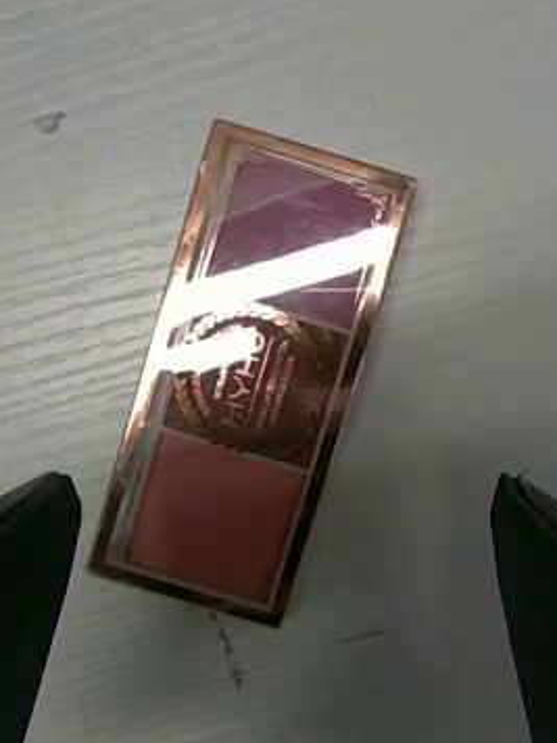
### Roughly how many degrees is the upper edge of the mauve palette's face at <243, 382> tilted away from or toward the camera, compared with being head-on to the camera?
3° toward

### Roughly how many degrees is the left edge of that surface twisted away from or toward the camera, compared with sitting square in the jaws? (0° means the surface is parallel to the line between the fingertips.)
1° away

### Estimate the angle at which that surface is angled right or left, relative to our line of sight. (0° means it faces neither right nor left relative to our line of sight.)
6° left

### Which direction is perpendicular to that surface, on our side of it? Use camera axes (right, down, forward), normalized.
x=-0.06, y=0.04, z=-1.00

